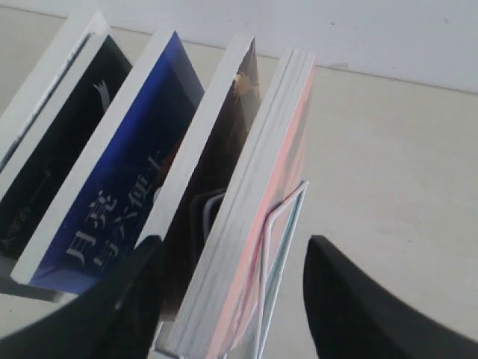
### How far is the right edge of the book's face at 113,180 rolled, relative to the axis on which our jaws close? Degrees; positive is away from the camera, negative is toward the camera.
65

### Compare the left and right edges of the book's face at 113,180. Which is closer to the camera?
Left

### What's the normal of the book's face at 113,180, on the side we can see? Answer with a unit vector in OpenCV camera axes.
[0.91, 0.26, -0.33]

